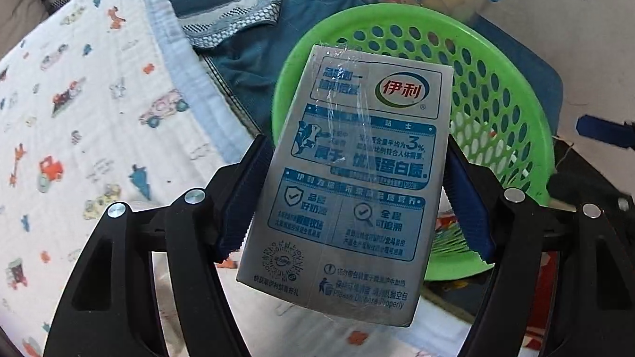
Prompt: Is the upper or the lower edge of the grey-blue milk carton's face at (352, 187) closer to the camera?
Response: lower

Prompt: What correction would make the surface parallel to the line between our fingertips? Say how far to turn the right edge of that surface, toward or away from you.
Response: turn it away from me by 3 deg

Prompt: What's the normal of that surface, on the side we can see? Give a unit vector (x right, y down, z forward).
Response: [-0.15, -0.24, -0.96]

